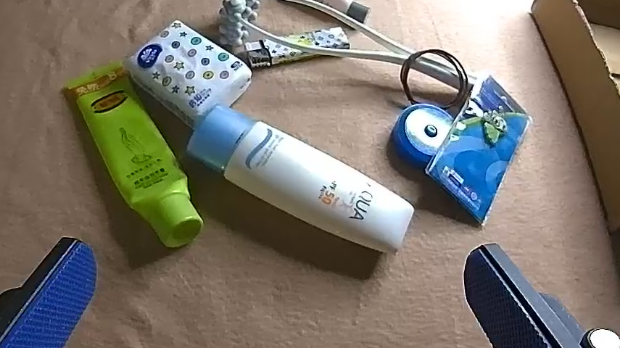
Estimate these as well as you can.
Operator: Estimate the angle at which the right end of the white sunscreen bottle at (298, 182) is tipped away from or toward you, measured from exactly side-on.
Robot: Toward me by 4 deg.
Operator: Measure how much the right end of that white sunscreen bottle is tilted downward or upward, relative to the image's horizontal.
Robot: Downward by 29 deg.
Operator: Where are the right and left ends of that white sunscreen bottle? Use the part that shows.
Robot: (405, 238) and (193, 123)
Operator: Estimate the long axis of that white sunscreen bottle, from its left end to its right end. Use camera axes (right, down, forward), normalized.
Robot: [0.88, 0.48, -0.06]
